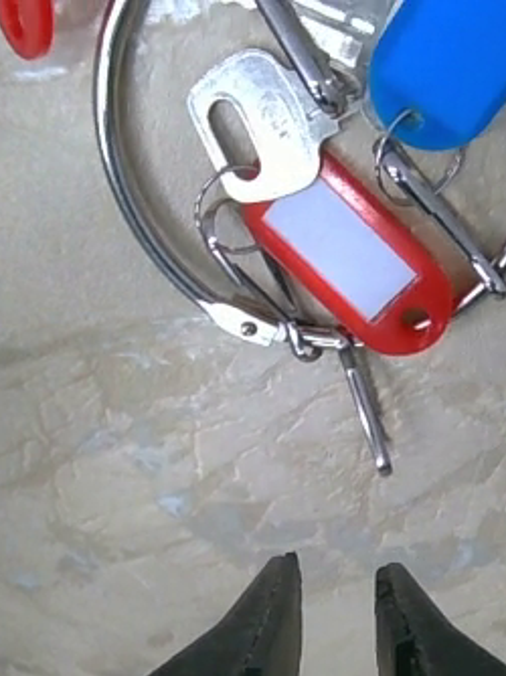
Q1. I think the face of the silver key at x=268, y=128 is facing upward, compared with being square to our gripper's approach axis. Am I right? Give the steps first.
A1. Normal (right, down, forward): x=-0.29, y=0.43, z=-0.86
Fingers: x=0.08, y=-0.64, z=0.76
Result: Yes

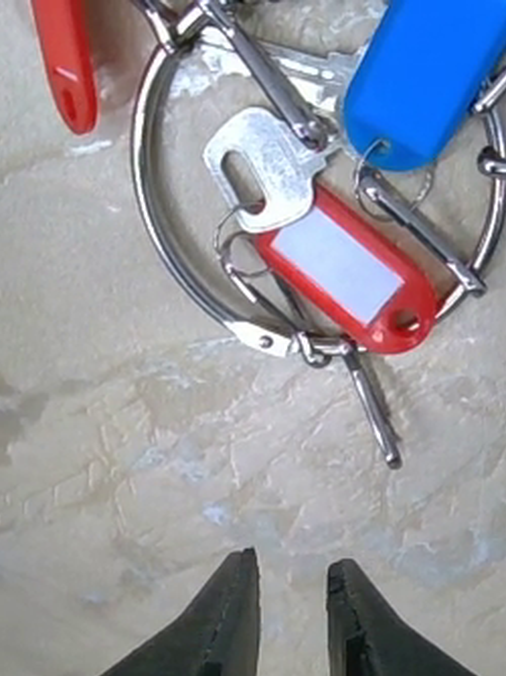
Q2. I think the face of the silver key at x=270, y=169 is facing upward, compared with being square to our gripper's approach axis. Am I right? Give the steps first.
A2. Normal (right, down, forward): x=-0.36, y=0.36, z=-0.86
Fingers: x=0.04, y=-0.64, z=0.77
Result: Yes

